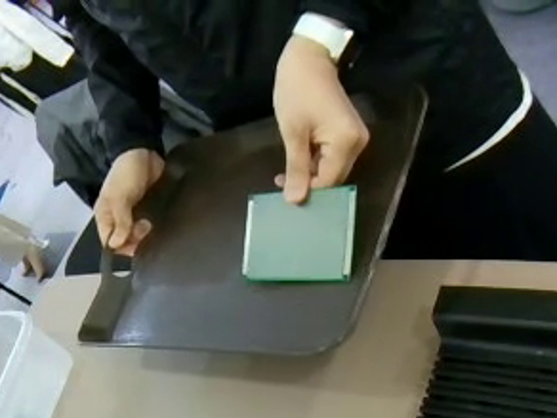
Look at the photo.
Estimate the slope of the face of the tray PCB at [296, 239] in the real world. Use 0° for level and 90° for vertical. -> 31 degrees
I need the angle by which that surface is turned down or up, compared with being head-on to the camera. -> 6 degrees up
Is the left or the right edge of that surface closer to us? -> right
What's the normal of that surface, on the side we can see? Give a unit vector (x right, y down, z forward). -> [-0.52, -0.13, -0.84]
